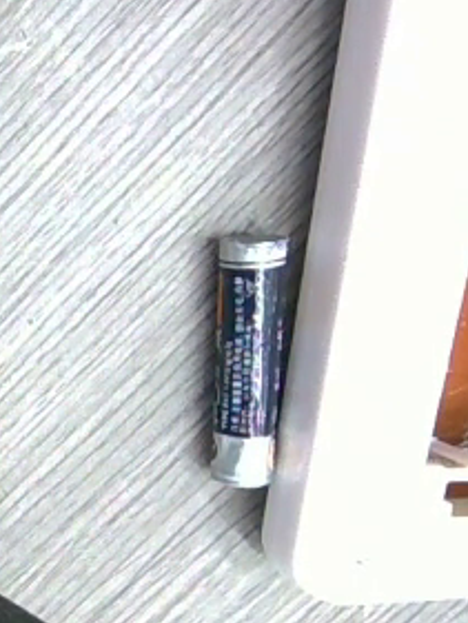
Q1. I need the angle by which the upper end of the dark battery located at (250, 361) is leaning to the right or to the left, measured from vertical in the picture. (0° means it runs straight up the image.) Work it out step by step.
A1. Ends: upper (256, 234); lower (243, 485)
Result: 3° right.

